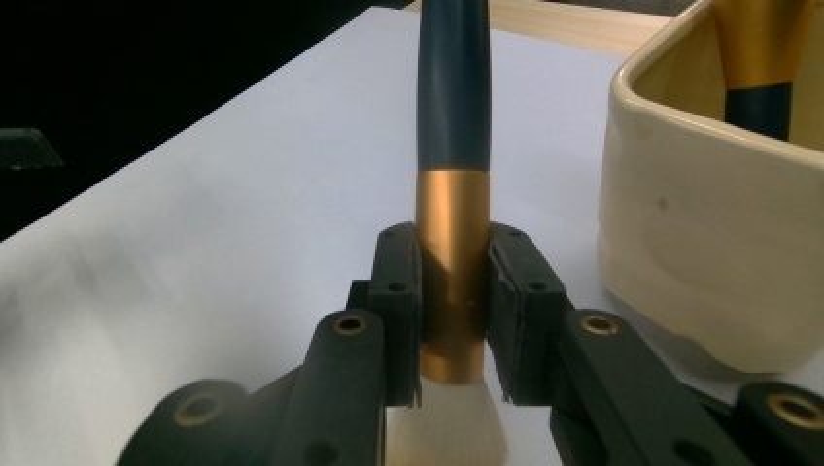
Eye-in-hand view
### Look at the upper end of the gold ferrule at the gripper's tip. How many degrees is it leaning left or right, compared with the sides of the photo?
0°

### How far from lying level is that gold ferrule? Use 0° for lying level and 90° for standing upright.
45°

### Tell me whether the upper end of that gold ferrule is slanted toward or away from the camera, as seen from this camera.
toward the camera

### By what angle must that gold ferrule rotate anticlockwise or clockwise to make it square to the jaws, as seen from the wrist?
turn it clockwise by 1°

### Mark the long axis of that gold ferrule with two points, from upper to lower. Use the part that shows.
(455, 171) and (453, 383)

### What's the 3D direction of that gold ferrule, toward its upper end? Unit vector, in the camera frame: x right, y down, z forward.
(0.00, -0.99, -0.12)

